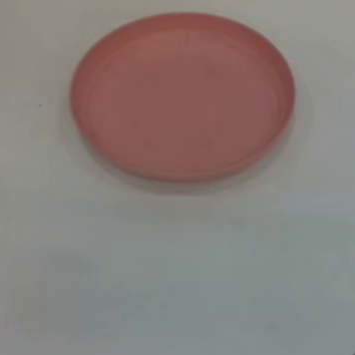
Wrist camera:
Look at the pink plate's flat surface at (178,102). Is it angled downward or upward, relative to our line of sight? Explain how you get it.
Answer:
Normal (right, down, forward): [-0.05, -0.60, -0.80]
Result: up
